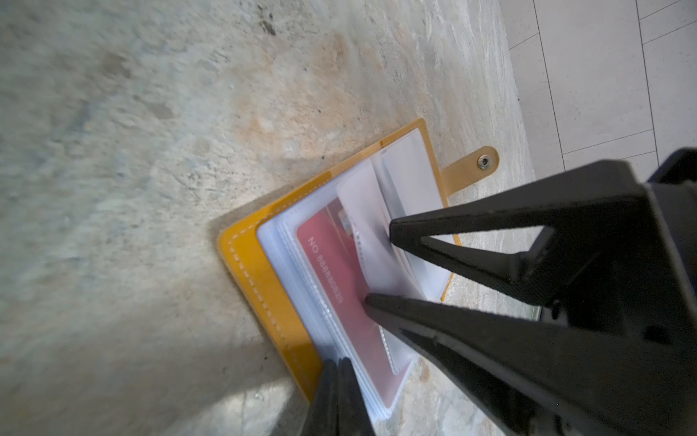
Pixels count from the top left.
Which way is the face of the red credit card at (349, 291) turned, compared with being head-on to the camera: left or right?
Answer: right
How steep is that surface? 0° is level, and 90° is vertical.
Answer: 3 degrees
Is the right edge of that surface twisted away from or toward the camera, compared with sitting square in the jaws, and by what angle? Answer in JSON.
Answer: {"direction": "away", "degrees": 44}
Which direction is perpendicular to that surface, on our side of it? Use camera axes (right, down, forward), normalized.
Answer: [0.73, -0.18, -0.65]
